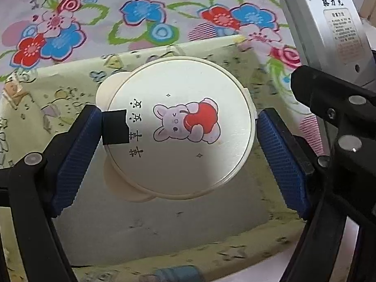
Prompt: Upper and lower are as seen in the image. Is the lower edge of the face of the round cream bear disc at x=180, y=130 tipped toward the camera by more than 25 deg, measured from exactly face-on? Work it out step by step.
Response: Normal (right, down, forward): x=-0.02, y=-0.22, z=-0.97
Result: no

